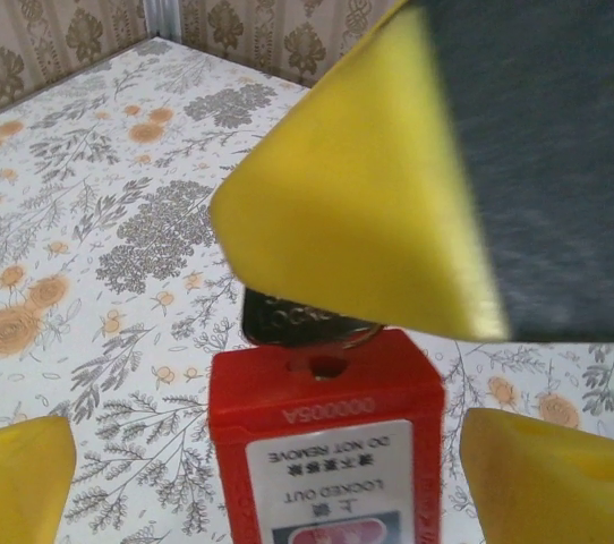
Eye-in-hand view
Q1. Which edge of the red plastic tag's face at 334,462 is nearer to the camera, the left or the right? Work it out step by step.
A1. Normal (right, down, forward): x=0.14, y=0.33, z=-0.93
Result: The left edge

